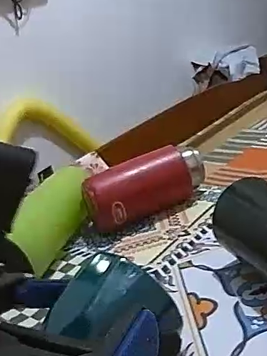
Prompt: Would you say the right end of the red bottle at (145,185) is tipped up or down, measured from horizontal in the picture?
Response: Up.

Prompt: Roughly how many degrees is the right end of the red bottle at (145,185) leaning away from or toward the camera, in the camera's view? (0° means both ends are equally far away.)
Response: 16 deg away.

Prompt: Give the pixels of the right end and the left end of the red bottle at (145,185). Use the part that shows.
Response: (203,160) and (87,210)

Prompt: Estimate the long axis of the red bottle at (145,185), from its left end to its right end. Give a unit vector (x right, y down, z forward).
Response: (0.90, -0.37, 0.25)

